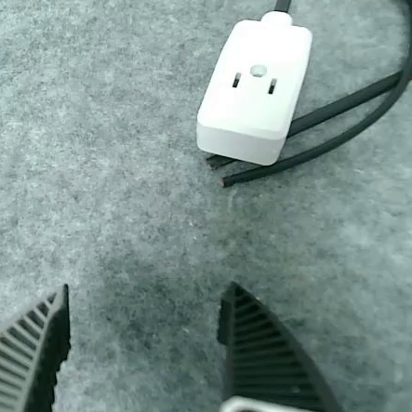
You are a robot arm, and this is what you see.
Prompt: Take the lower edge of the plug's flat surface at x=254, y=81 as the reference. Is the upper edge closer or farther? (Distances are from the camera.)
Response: Farther

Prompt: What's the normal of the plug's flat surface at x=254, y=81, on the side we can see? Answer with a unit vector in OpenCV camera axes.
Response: (0.04, -0.36, -0.93)

